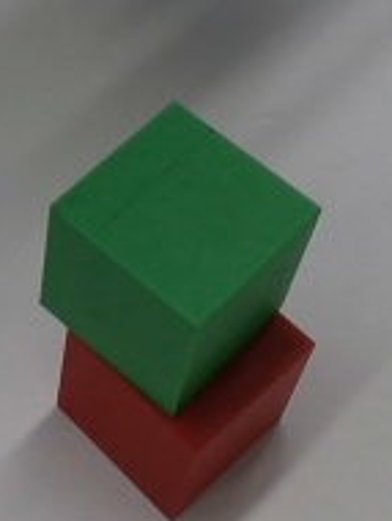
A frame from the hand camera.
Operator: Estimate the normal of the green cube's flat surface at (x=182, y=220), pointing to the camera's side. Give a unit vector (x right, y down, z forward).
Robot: [0.08, -0.42, -0.90]
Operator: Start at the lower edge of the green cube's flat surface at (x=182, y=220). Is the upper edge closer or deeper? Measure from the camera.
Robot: Deeper
